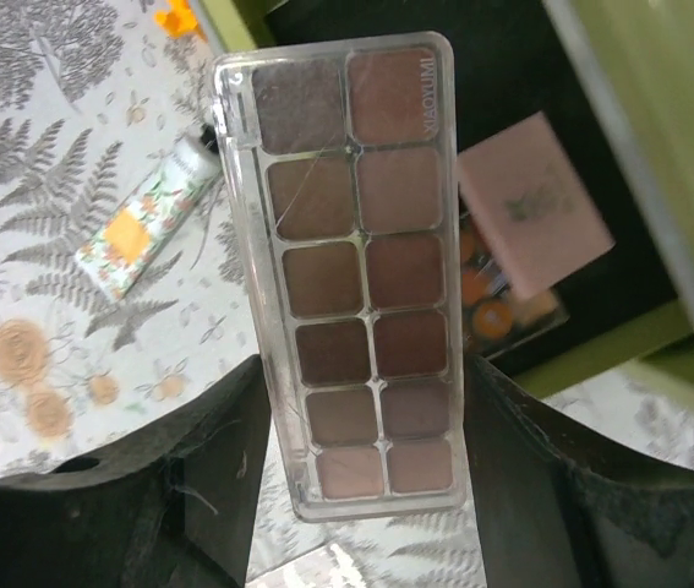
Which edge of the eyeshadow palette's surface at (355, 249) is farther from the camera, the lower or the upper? The lower edge
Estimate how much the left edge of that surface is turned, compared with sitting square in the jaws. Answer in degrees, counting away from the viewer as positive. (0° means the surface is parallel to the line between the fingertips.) -1
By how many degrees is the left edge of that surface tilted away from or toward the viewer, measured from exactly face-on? Away from the viewer by 1°
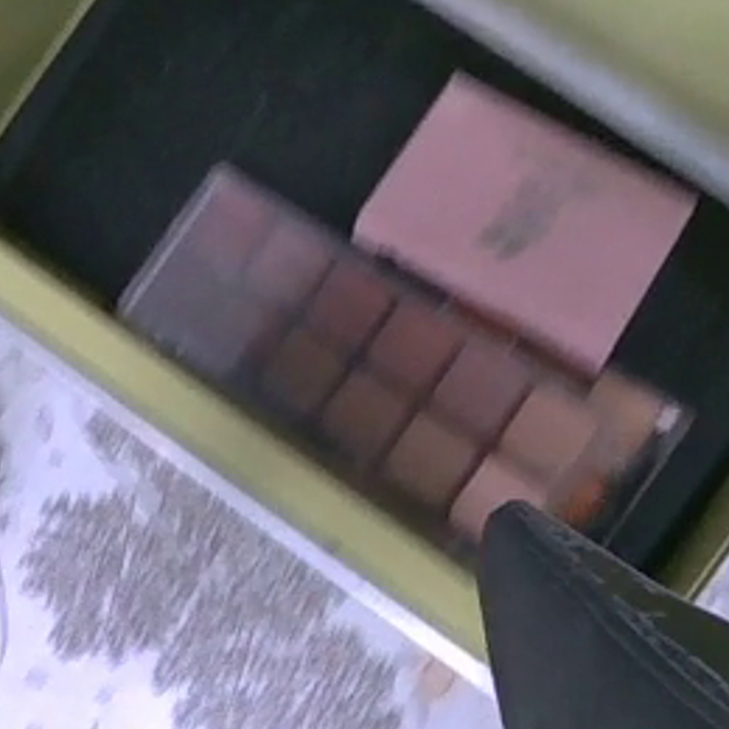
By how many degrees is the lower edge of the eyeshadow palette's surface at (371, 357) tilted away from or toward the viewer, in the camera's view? Toward the viewer by 12°
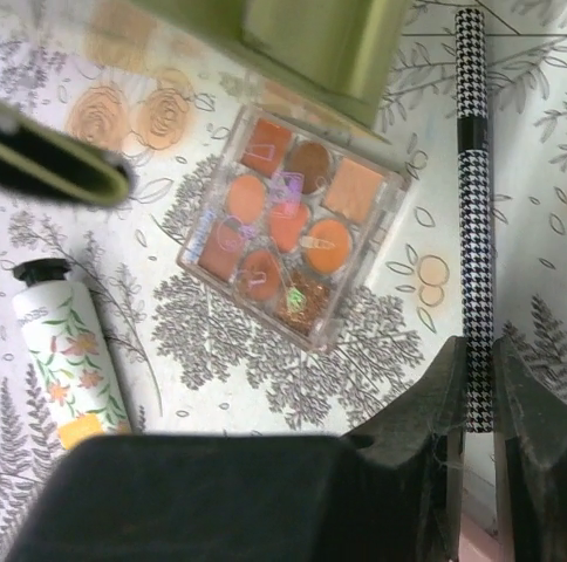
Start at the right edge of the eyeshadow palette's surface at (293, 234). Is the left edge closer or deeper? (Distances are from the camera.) Deeper
